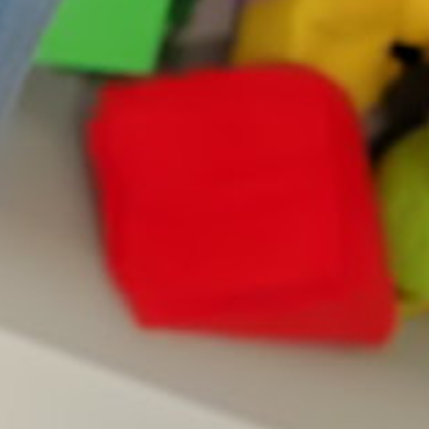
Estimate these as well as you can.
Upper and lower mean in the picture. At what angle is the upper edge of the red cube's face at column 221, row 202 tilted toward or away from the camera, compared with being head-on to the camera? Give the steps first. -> Normal (right, down, forward): (-0.09, -0.21, -0.97)
Result: 13 degrees away from the camera.
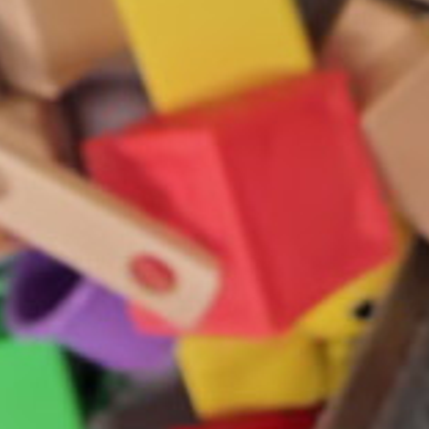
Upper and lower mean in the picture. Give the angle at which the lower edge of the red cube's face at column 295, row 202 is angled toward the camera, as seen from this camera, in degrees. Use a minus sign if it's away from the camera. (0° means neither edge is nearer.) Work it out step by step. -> Normal (right, down, forward): (0.68, -0.03, -0.73)
Result: 3
